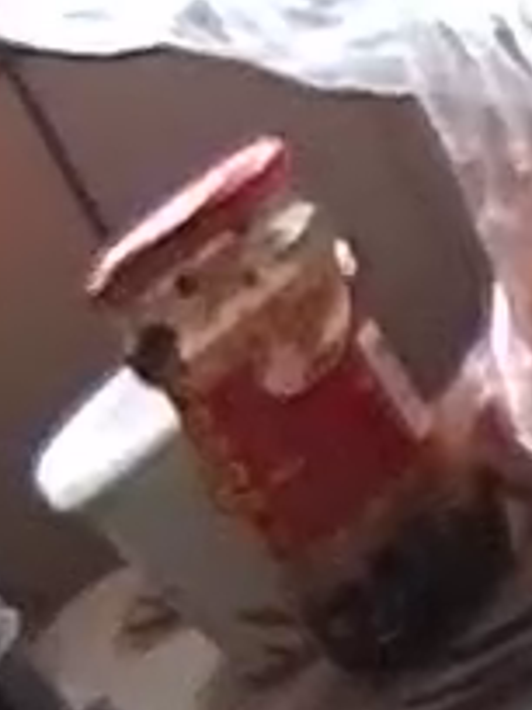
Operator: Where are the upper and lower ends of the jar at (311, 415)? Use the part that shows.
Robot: (181, 188) and (453, 638)
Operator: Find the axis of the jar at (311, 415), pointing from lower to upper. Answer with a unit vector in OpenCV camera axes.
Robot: (-0.55, -0.82, -0.18)
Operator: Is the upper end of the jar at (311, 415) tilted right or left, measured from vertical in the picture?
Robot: left
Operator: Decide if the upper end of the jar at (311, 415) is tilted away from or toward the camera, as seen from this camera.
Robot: toward
